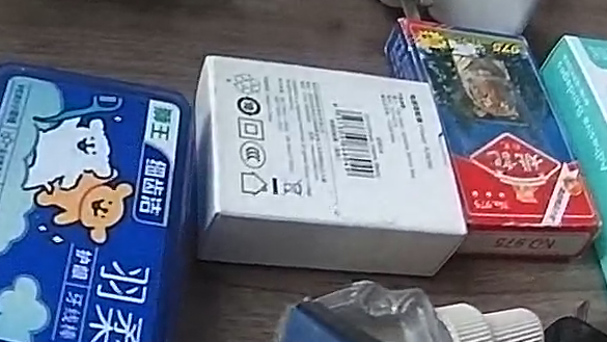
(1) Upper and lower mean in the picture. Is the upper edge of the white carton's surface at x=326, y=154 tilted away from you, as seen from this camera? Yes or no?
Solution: Yes.
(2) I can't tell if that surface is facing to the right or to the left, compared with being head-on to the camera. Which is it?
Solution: To the right.
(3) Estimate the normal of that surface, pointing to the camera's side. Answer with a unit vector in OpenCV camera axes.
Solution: (0.29, -0.57, -0.77)
